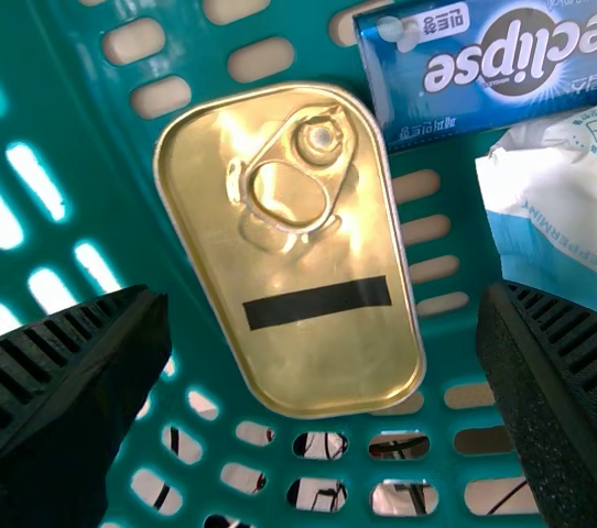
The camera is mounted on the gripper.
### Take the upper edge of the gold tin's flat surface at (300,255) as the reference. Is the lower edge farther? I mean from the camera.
yes

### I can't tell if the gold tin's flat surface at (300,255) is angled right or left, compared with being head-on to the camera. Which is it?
left

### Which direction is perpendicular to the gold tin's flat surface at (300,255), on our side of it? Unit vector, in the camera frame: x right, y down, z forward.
(-0.14, 0.47, -0.87)

